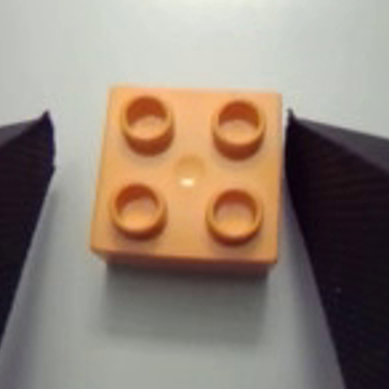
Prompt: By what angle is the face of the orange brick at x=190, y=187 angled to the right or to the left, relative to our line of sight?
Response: 2° to the left

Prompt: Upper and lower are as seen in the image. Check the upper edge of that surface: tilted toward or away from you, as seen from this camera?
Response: away from me

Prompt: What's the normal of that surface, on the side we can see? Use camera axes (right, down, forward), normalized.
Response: (-0.03, -0.21, -0.98)

